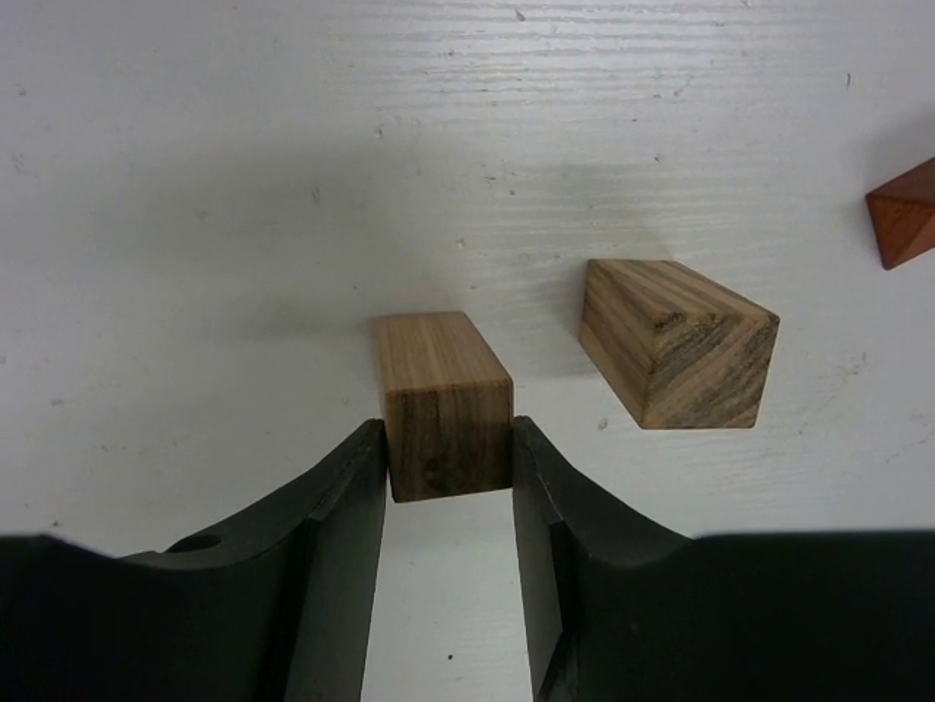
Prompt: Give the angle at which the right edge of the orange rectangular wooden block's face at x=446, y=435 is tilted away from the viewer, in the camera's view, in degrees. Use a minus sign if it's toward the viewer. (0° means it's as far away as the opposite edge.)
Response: 6

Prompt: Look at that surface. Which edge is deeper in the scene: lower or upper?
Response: lower

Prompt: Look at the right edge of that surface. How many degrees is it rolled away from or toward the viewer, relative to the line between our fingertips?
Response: away by 7°

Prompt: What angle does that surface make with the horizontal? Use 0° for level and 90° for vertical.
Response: 4°

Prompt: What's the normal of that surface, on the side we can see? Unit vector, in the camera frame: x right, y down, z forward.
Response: x=0.12, y=0.31, z=-0.94

